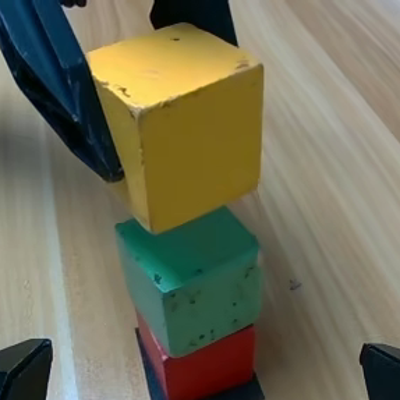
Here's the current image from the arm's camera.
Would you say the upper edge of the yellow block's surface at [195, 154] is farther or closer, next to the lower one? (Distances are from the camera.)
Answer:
closer
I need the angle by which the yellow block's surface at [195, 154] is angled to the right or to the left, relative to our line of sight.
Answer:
31° to the right
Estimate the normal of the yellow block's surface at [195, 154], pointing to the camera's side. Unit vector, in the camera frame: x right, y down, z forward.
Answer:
(0.50, 0.39, -0.77)
